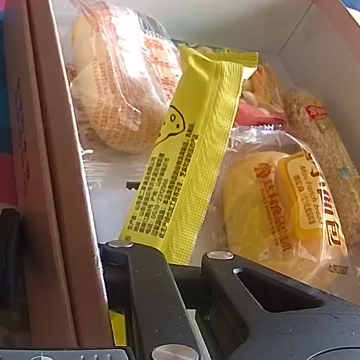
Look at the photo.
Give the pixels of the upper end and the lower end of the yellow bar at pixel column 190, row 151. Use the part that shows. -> column 222, row 43 and column 152, row 257
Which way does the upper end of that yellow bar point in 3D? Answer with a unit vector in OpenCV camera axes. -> (0.31, -0.91, 0.28)
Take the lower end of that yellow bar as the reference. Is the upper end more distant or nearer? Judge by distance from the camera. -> more distant
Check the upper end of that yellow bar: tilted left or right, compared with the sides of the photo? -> right
